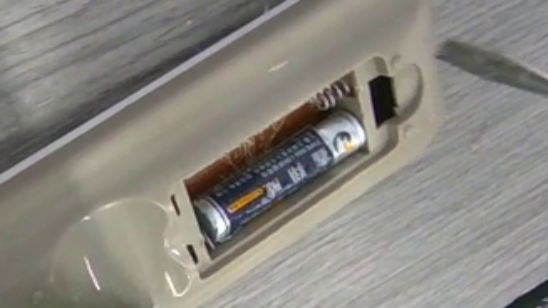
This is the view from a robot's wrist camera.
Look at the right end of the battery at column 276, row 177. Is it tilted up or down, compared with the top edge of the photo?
up
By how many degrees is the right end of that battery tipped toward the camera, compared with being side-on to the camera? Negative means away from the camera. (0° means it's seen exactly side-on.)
-30
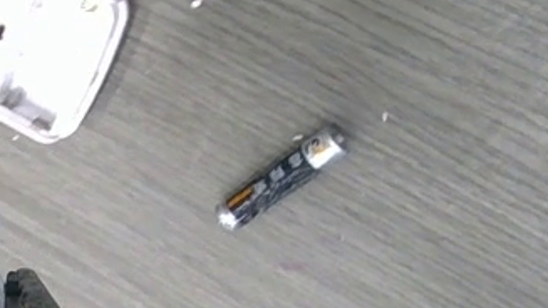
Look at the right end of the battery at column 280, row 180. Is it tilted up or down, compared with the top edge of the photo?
up
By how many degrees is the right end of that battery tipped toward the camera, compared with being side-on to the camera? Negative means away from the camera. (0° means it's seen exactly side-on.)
18
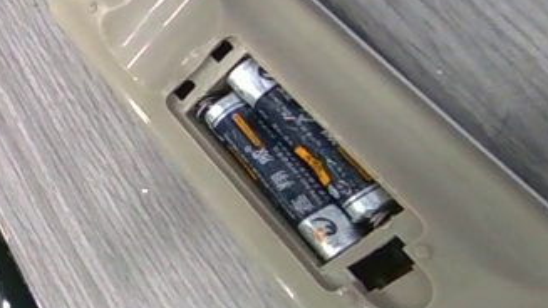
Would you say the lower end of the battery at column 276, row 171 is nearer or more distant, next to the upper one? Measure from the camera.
nearer
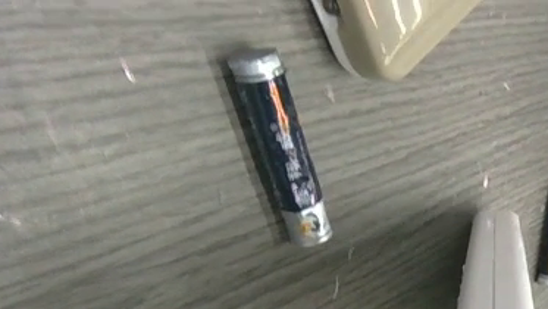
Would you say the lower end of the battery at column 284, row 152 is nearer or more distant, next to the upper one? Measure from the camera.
more distant
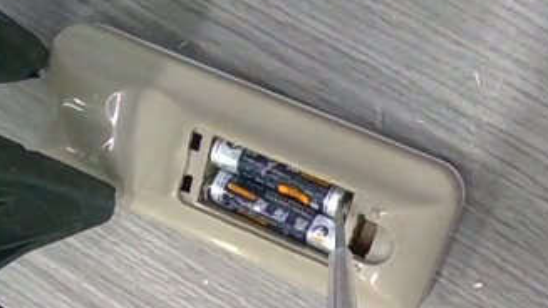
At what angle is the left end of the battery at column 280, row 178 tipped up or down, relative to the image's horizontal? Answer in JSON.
{"direction": "up", "degrees": 23}
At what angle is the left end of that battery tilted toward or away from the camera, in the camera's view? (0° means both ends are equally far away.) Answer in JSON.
{"direction": "away", "degrees": 18}
